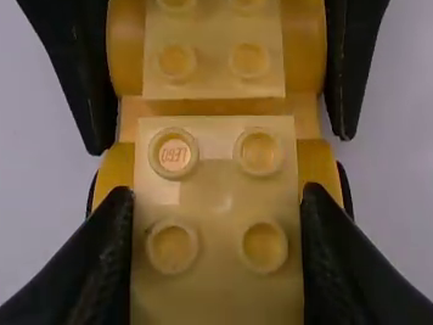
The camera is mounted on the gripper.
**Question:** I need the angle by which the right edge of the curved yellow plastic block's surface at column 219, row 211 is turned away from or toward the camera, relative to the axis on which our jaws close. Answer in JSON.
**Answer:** {"direction": "toward", "degrees": 1}

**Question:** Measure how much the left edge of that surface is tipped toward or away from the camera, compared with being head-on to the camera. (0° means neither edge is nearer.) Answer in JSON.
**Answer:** {"direction": "away", "degrees": 1}

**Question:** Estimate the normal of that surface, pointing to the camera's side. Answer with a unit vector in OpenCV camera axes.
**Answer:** (-0.03, -0.16, -0.99)

